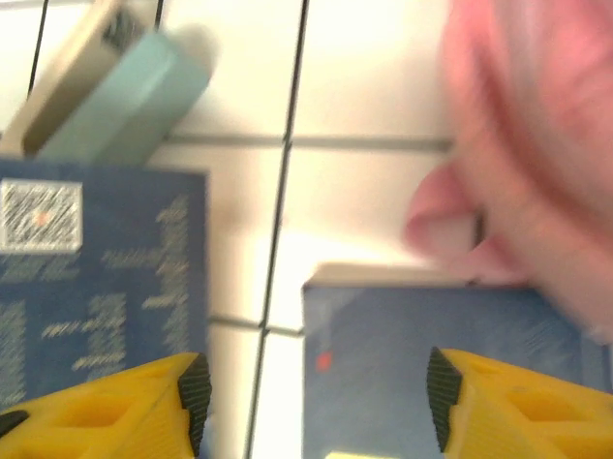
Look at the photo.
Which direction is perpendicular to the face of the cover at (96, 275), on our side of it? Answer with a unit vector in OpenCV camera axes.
x=0.54, y=0.00, z=-0.84

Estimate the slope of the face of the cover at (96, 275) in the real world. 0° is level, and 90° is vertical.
51°

